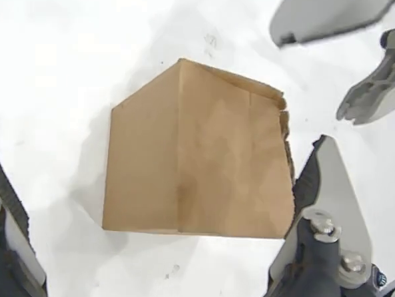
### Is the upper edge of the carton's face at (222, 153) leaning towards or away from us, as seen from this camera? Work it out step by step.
Normal (right, down, forward): x=0.63, y=-0.22, z=-0.74
Result: Away from us.

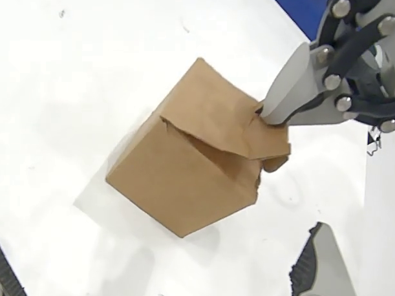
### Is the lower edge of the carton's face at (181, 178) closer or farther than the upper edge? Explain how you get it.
Normal (right, down, forward): x=-0.28, y=0.59, z=-0.76
Result: Farther.

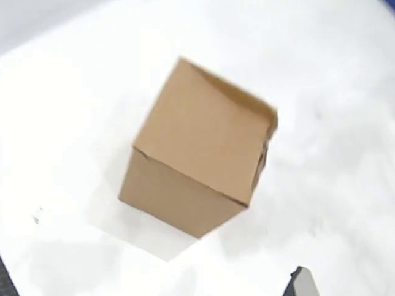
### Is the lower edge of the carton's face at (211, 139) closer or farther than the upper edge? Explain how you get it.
Normal (right, down, forward): x=0.39, y=-0.55, z=-0.74
Result: Closer.

